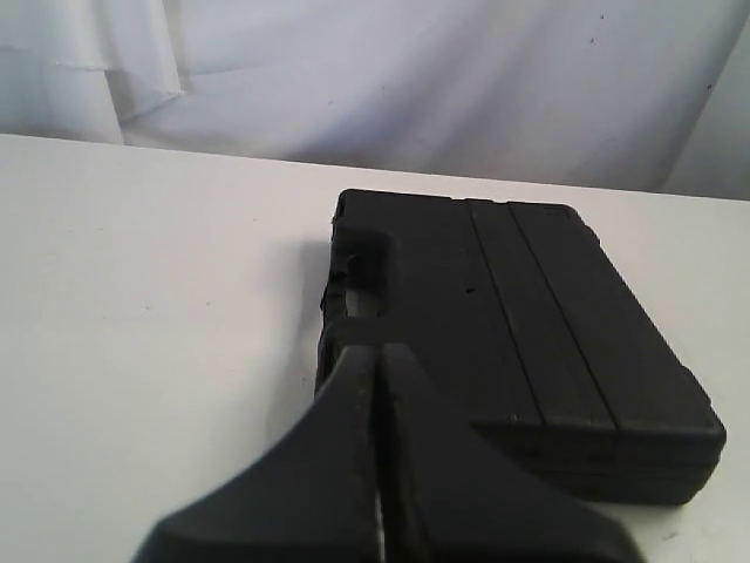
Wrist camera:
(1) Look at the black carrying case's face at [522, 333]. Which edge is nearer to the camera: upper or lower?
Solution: Lower
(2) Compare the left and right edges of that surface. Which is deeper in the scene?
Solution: Right
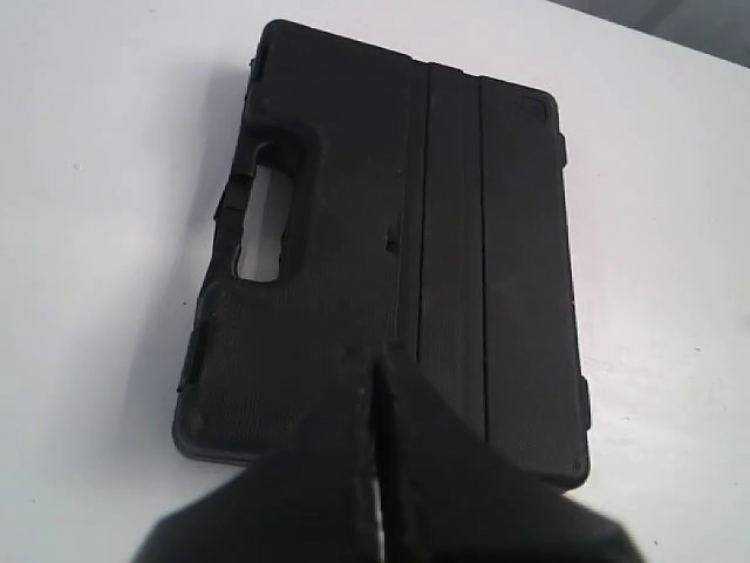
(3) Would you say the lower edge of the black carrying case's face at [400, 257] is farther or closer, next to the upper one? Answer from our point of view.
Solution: Closer
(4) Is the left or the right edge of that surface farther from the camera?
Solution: Right
